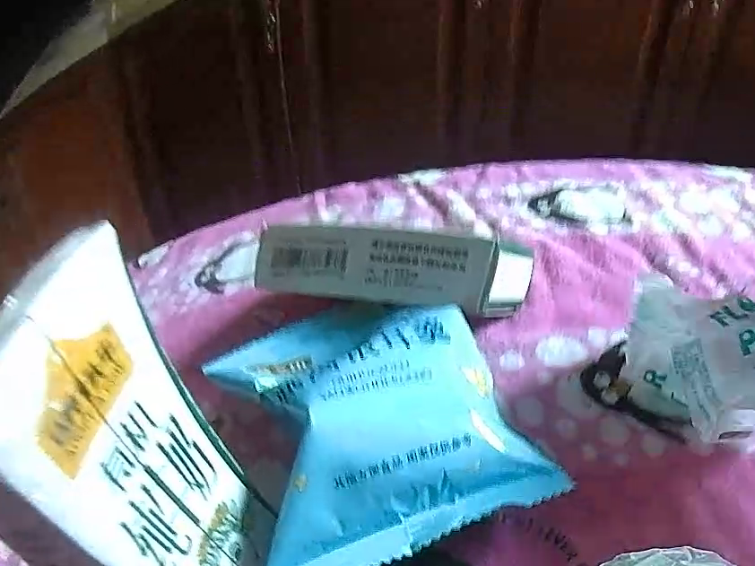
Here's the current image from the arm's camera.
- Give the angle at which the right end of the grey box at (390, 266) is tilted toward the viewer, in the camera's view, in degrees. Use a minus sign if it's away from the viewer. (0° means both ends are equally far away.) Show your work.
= Ends: right (530, 286); left (252, 259)
Axis, left to right (right, down, forward): (0.86, 0.14, -0.49)
Result: 30
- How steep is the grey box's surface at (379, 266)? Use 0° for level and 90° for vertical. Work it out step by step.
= Normal (right, down, forward): (-0.50, -0.04, -0.87)
Up: (-0.22, -0.80, -0.56)
Result: 51 degrees
